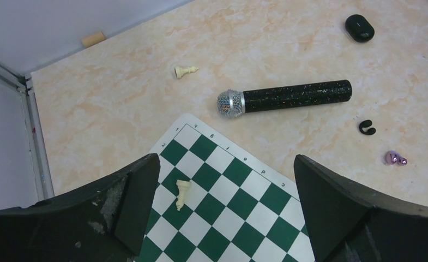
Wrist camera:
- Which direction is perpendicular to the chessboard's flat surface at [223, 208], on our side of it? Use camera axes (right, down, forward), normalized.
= (-0.13, -0.40, -0.91)
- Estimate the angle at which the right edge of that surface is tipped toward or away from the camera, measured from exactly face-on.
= 5 degrees toward
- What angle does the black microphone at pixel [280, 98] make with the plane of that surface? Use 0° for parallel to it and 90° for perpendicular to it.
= 3 degrees
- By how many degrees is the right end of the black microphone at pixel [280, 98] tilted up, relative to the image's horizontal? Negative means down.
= 7
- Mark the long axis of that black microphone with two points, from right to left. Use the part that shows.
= [351, 89] and [217, 105]
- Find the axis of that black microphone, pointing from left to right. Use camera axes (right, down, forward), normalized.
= (0.99, -0.12, -0.03)
